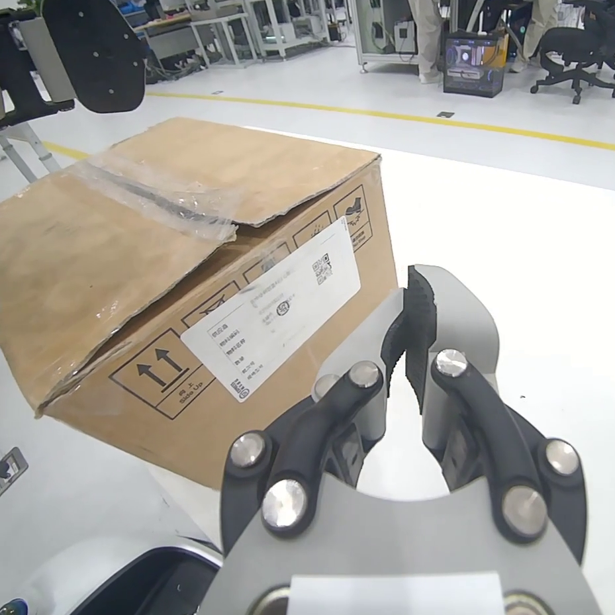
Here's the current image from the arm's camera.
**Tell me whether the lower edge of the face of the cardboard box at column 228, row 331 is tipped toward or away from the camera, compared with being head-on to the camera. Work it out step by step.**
Normal (right, down, forward): [0.65, 0.38, -0.65]
Result: away from the camera

